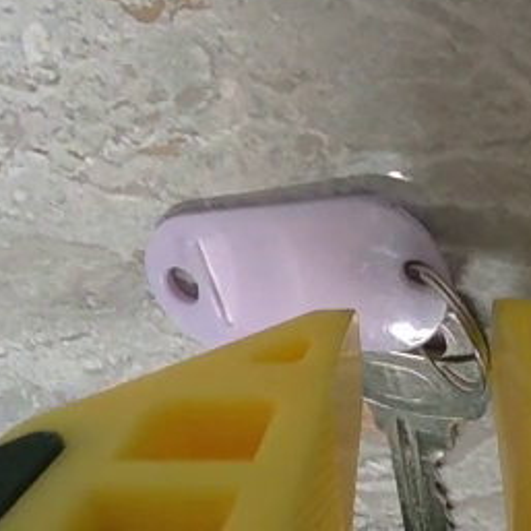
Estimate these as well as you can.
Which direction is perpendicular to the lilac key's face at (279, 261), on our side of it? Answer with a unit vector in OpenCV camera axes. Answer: (-0.54, 0.40, -0.74)
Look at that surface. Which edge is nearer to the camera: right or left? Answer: The right edge.
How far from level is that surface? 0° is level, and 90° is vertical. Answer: 12 degrees.
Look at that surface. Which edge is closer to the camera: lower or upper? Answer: The upper edge.
